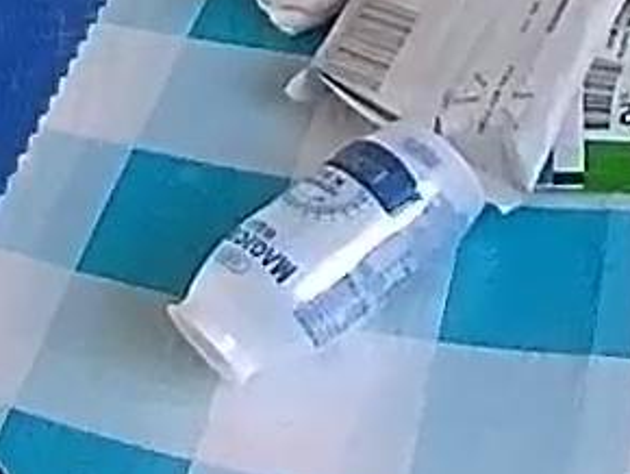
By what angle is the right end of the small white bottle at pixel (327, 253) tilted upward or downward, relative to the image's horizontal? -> up by 37 degrees
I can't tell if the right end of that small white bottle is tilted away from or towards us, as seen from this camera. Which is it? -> away
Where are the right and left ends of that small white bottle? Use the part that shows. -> (456, 150) and (195, 350)
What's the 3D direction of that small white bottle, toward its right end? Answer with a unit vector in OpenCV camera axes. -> [0.76, -0.63, 0.14]
